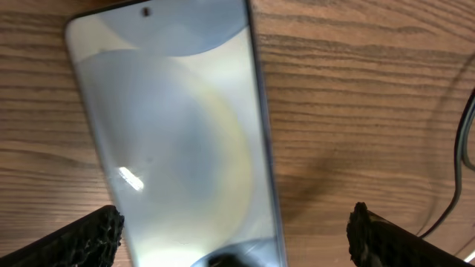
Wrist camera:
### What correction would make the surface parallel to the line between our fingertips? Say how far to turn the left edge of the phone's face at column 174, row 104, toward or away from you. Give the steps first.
Normal (right, down, forward): (0.25, 0.49, -0.83)
Line between the fingertips: (1.00, 0.01, 0.00)
Result: turn it away from me by 15°

